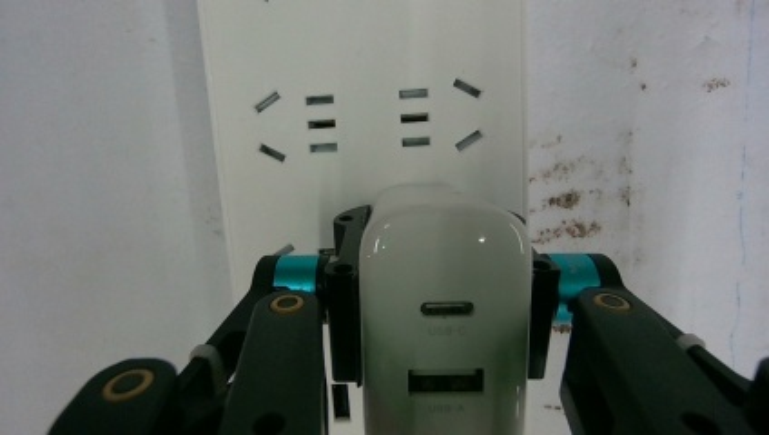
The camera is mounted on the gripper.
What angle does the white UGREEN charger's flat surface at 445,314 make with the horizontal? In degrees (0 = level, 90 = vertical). 2 degrees.
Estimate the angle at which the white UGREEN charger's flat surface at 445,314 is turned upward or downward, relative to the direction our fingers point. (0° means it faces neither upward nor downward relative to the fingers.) Upward by 12 degrees.
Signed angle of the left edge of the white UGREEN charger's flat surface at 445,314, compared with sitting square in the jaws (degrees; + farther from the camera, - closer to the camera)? 2
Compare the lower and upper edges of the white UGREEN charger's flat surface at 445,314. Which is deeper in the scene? The lower edge.
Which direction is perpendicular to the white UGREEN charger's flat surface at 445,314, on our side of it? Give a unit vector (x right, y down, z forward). (-0.04, 0.11, -0.99)
